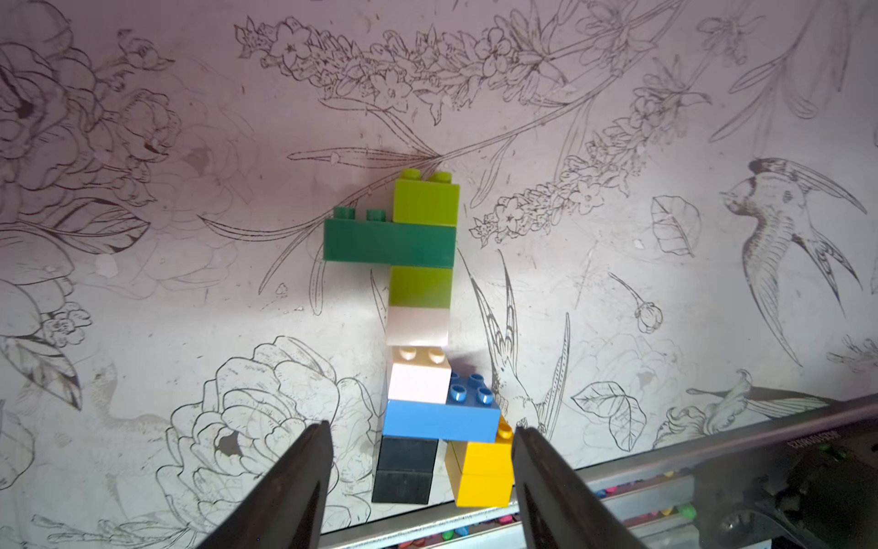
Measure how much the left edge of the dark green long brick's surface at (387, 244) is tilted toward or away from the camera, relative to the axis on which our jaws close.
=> 9 degrees toward
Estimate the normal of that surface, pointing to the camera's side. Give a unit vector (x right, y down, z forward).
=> (0.20, 0.19, -0.96)
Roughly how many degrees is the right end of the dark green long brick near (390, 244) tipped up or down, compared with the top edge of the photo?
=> 6 degrees down
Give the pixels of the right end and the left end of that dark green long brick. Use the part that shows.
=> (454, 251) and (323, 237)
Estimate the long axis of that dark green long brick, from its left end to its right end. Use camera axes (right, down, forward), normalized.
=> (0.97, 0.09, 0.22)
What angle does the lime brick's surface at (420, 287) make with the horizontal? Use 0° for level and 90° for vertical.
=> 1 degree
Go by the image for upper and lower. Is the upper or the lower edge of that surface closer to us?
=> Upper
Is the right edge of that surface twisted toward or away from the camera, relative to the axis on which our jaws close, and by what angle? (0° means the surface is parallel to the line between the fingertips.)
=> 7 degrees away
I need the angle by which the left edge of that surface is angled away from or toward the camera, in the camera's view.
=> 7 degrees toward
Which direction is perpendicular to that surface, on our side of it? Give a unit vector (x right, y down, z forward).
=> (0.17, 0.16, -0.97)
